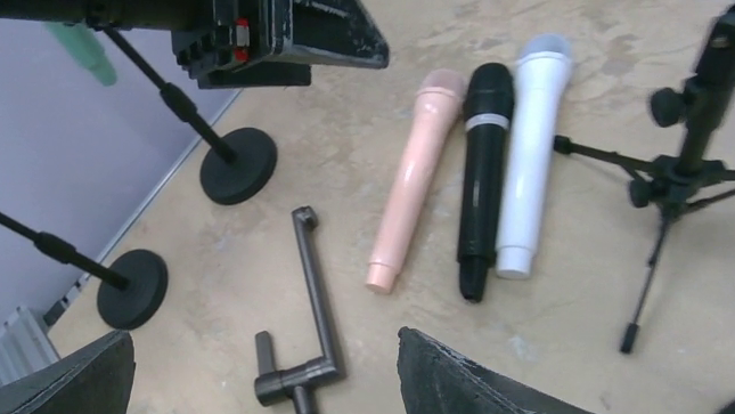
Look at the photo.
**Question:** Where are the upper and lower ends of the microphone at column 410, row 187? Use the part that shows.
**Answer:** column 449, row 70 and column 375, row 292

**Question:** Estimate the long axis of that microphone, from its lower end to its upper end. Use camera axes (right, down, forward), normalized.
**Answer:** (0.30, -0.89, 0.36)

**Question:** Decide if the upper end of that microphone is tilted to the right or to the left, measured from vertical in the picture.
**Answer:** right

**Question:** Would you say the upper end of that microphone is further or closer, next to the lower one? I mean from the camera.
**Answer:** further

